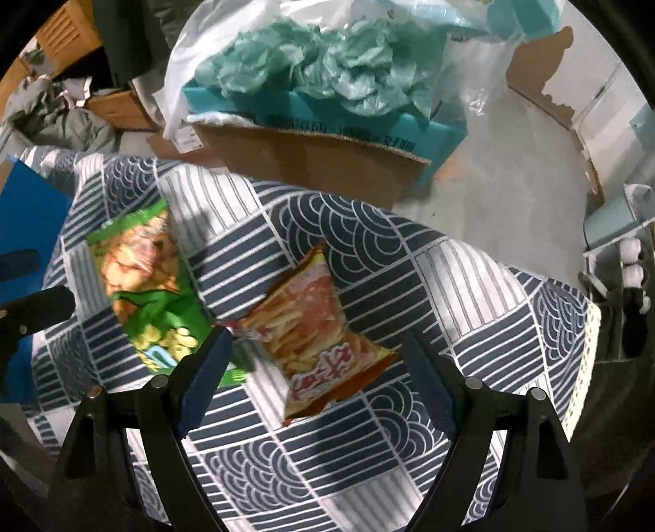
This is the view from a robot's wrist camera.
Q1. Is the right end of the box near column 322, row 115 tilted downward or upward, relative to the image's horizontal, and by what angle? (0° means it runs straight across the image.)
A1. 10° downward

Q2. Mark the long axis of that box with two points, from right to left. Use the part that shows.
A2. column 459, row 156 and column 181, row 105

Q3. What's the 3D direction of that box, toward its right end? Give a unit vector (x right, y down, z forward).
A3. x=0.97, y=0.22, z=0.04

